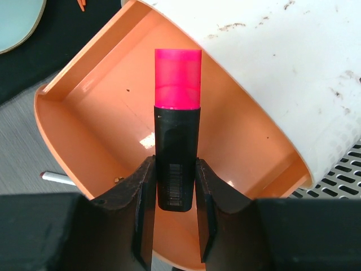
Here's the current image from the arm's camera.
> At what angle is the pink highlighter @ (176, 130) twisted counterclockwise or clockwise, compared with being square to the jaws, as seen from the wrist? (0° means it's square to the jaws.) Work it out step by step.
Ends: upper (181, 49); lower (171, 211)
Axis, lower to upper (right, down, forward): [0.06, -0.92, -0.38]
Fingers: [0.01, -0.77, 0.64]
Result: 4 degrees clockwise
